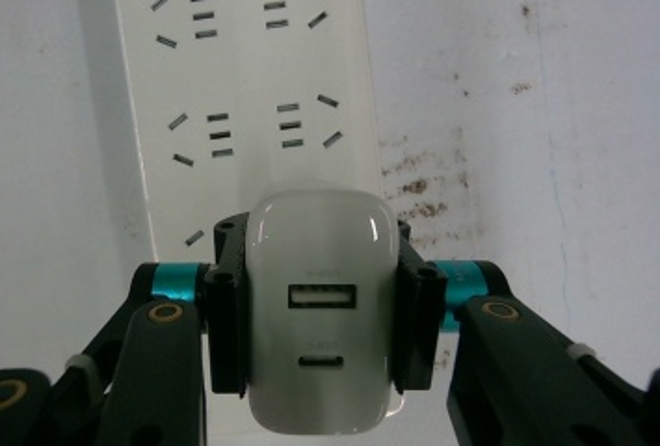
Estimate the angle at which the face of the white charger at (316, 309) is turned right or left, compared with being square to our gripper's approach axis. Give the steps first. Normal (right, down, forward): (0.14, 0.13, -0.98)
Fingers: (-0.15, -0.31, 0.94)
Result: 2° left
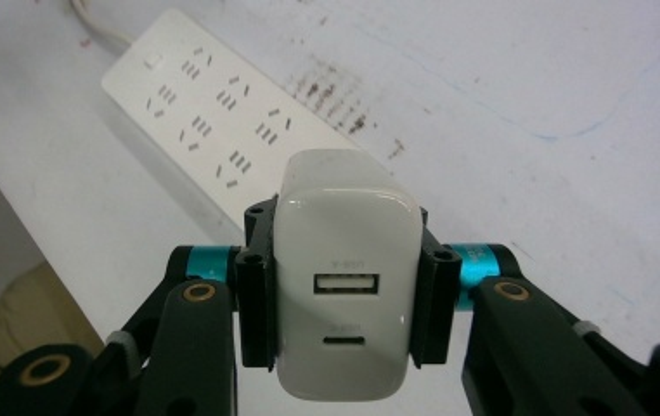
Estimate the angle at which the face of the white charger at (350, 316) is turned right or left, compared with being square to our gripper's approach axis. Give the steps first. Normal (right, down, forward): (0.06, 0.26, -0.96)
Fingers: (-0.10, -0.31, 0.95)
Result: 2° left
